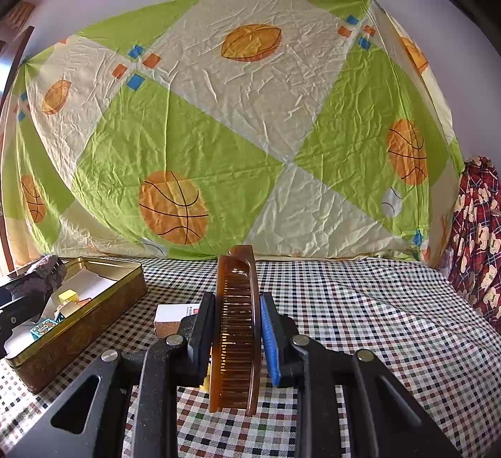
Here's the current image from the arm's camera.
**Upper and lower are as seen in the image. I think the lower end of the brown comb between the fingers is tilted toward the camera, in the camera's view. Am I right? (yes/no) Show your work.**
Ends: lower (233,415); upper (240,244)
Axis, upper to lower (right, down, forward): (0.00, 0.77, -0.64)
Result: Yes

